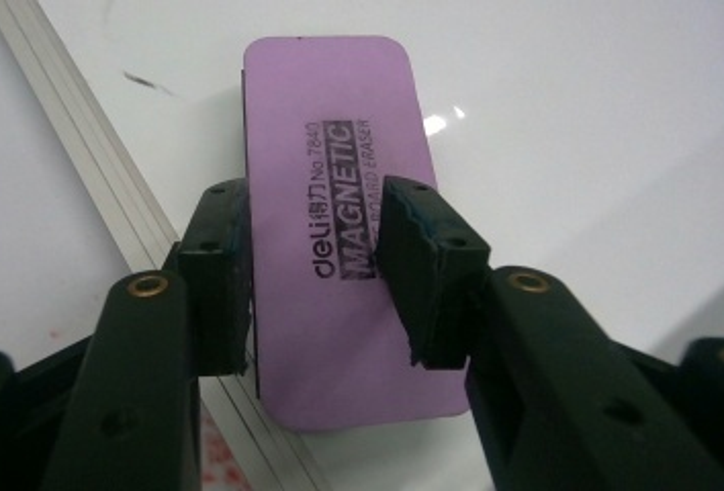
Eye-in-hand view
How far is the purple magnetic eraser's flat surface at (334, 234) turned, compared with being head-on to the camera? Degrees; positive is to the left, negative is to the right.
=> -7
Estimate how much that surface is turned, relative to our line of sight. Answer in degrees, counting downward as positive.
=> -20
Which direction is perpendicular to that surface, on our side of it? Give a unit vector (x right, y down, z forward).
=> (0.18, -0.32, -0.93)
